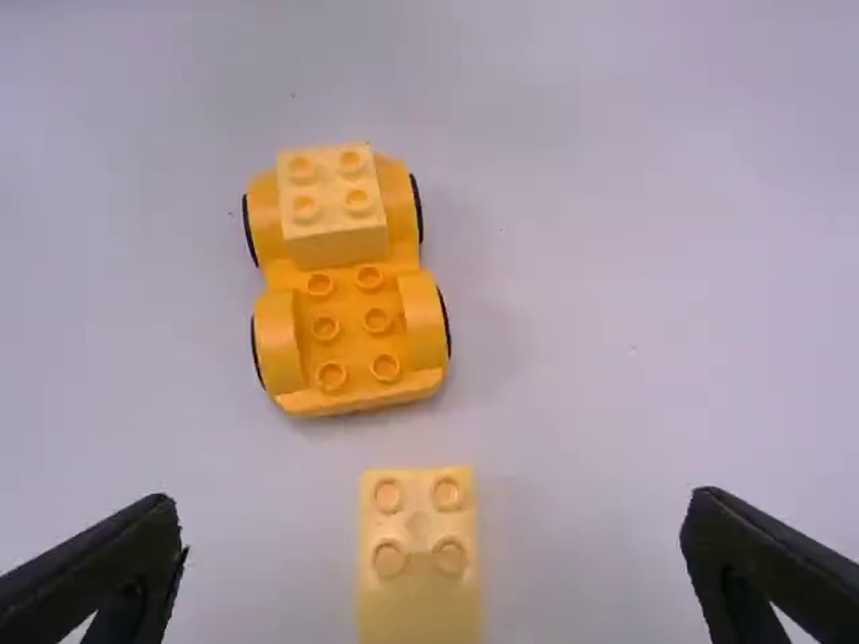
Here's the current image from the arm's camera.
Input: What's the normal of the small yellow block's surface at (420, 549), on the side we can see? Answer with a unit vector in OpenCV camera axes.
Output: (0.09, -0.43, -0.90)
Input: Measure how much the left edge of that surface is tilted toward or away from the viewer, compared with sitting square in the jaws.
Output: 6 deg toward the viewer
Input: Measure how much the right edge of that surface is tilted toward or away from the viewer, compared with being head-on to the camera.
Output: 4 deg away from the viewer
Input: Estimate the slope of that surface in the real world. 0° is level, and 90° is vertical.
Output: 3 deg
